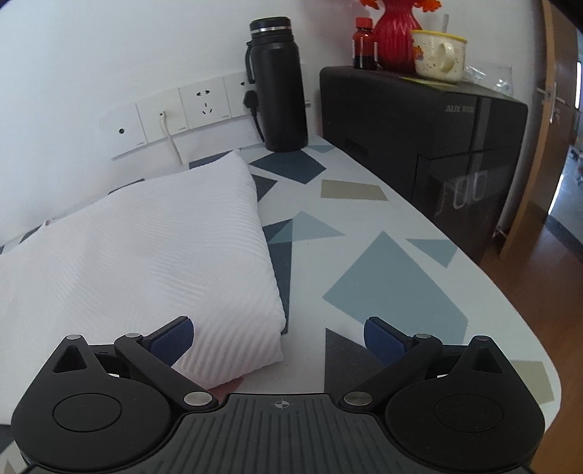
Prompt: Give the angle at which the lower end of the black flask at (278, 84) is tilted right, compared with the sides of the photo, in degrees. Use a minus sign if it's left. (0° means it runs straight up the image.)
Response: 10

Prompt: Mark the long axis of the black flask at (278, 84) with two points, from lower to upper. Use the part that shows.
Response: (289, 151) and (265, 18)

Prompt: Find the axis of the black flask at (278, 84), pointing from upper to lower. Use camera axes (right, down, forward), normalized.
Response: [0.14, 0.78, 0.61]

